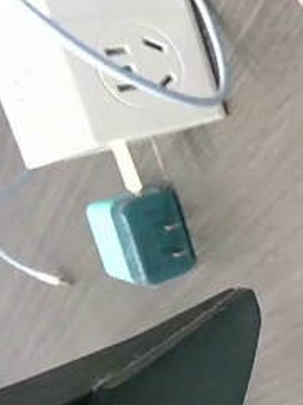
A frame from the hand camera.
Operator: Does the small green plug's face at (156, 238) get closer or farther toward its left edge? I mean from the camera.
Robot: closer
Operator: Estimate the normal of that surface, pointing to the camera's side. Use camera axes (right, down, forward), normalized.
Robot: x=0.32, y=0.02, z=-0.95
